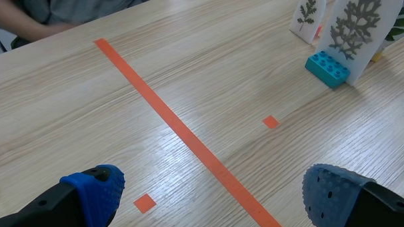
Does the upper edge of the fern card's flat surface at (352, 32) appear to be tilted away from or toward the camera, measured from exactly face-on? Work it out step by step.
Normal (right, down, forward): [-0.79, 0.45, -0.41]
Result: toward
